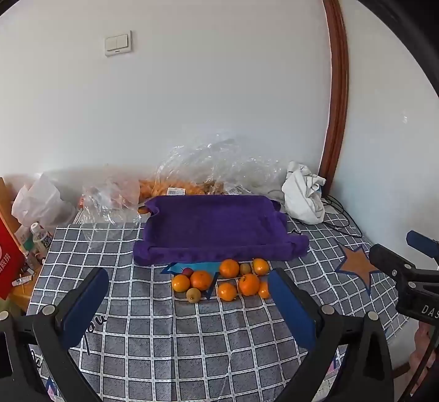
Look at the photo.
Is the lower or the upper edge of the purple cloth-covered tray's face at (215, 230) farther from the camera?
The upper edge.
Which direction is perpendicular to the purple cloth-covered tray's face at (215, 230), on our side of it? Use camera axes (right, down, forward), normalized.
(0.09, -0.83, -0.55)
